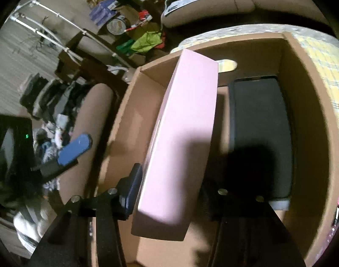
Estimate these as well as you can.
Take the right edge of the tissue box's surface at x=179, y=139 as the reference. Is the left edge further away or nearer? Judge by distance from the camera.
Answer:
nearer
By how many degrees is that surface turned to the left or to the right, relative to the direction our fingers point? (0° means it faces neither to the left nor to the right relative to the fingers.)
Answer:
6° right
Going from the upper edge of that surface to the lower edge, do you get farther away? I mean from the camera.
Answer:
no
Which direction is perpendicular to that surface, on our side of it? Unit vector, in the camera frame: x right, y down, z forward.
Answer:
[0.12, -0.24, -0.96]
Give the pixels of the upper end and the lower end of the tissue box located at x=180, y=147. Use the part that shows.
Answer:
x=199, y=51 and x=154, y=241
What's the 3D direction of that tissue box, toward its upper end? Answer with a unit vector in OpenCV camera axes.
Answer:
[0.24, -0.94, 0.25]
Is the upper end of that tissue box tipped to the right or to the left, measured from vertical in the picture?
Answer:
right
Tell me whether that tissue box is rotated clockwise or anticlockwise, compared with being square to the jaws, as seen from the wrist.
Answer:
clockwise
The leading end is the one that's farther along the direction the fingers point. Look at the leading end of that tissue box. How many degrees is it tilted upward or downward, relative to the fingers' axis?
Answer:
60° up
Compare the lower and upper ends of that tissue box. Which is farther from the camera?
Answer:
upper
